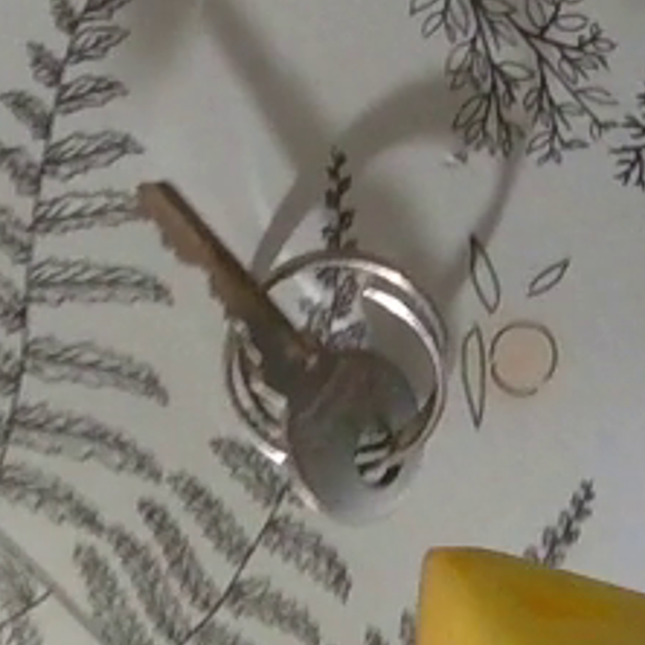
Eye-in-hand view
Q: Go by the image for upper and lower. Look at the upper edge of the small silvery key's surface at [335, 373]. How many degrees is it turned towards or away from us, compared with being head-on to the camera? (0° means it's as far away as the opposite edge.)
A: towards by 16°
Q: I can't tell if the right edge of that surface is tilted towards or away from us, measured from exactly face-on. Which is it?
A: away
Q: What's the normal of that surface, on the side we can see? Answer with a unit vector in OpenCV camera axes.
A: x=0.21, y=0.22, z=-0.95
